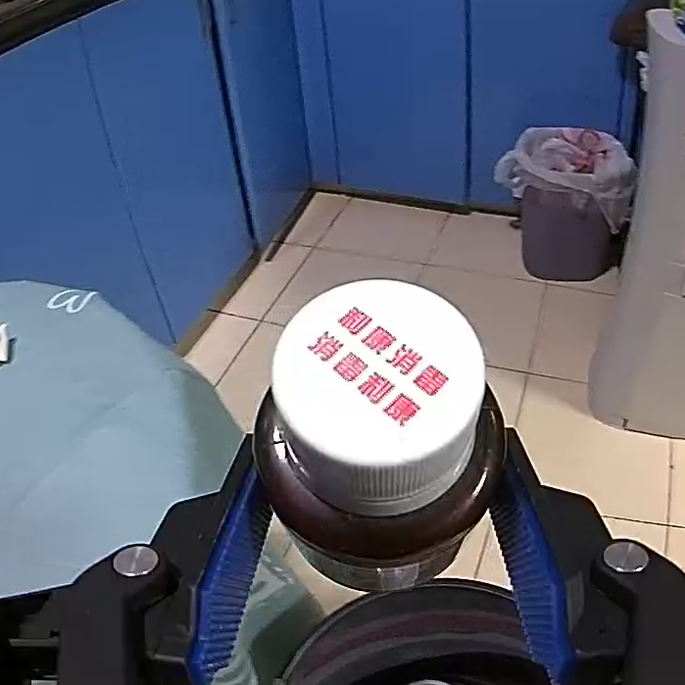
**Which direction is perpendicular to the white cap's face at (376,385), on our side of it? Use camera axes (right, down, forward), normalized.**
(-0.08, -0.52, -0.85)

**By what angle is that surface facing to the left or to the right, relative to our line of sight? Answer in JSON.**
{"direction": "left", "degrees": 2}

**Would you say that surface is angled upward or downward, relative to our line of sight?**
Up

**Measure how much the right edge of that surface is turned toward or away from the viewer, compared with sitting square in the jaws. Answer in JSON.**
{"direction": "toward", "degrees": 2}

